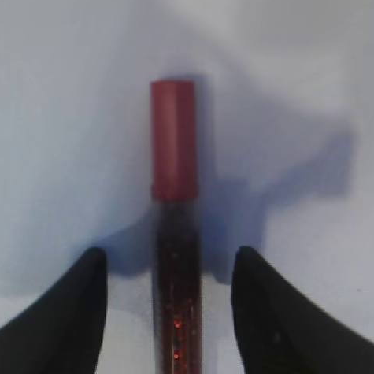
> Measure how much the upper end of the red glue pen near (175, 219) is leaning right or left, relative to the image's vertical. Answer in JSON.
{"direction": "left", "degrees": 2}
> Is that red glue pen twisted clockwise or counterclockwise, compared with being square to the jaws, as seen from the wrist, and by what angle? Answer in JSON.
{"direction": "counterclockwise", "degrees": 3}
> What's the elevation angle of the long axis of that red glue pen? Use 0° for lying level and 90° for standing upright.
2 degrees.
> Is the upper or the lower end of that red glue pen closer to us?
Upper.
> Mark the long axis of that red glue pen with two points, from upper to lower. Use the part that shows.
(171, 80) and (180, 373)
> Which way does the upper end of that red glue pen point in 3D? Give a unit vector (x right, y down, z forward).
(-0.02, -0.97, -0.23)
